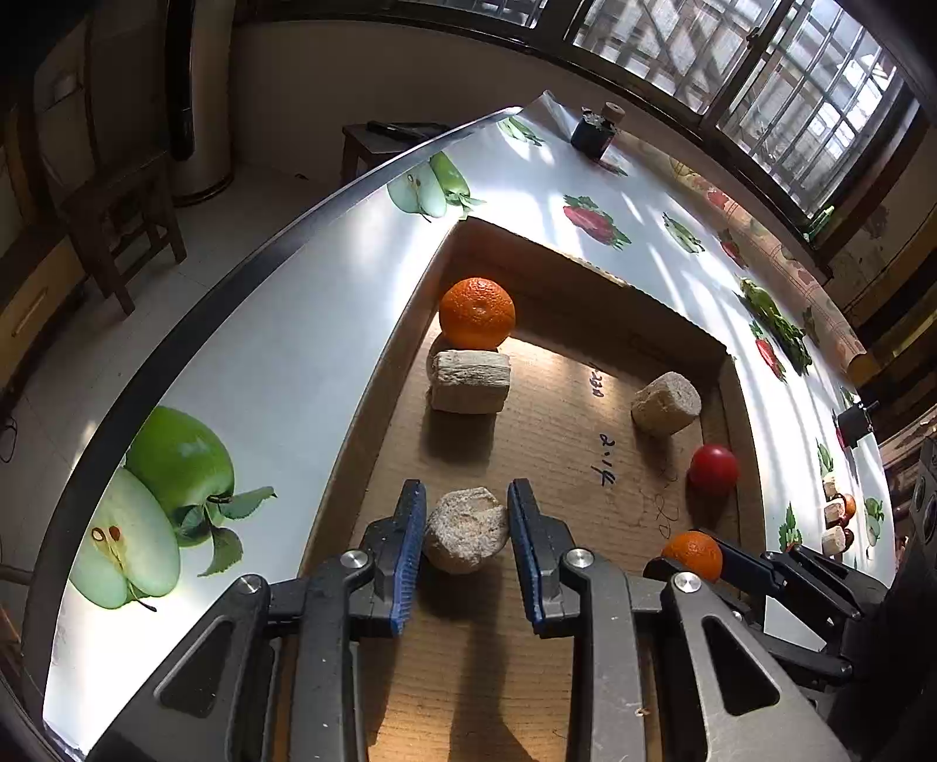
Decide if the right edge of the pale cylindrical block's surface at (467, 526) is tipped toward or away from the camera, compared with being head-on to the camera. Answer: Away from the camera
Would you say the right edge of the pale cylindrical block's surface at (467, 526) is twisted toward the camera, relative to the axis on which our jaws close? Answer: No
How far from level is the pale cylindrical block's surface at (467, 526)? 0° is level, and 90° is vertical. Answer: 8°
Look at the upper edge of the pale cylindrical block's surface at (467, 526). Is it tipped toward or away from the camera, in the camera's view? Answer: Away from the camera
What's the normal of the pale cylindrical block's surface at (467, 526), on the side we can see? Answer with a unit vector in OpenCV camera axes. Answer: (0.19, -0.60, -0.78)
